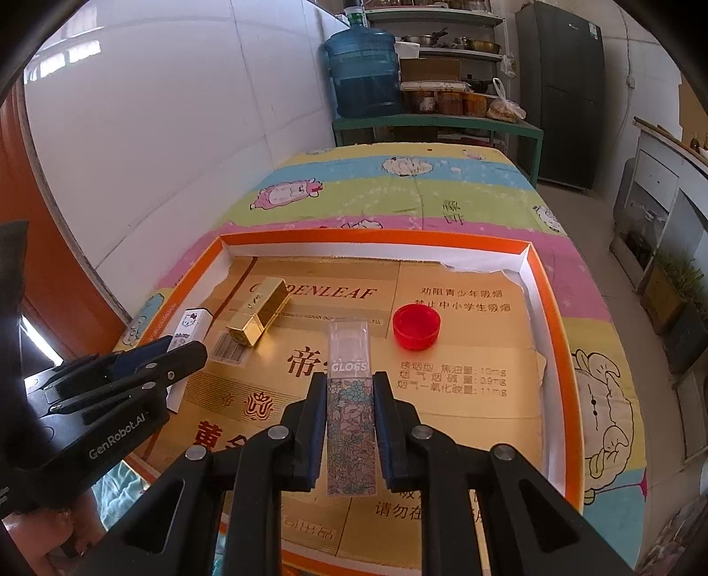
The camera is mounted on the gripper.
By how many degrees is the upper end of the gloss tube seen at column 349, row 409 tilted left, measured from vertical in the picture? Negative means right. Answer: 2
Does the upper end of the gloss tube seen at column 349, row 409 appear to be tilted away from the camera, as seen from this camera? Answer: yes
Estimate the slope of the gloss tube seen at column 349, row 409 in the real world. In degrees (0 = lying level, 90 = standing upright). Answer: 8 degrees
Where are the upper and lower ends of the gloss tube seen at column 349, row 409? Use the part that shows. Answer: column 346, row 320 and column 352, row 497
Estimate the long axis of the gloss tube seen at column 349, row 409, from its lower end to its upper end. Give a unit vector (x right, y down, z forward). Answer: (-0.04, -0.76, 0.64)
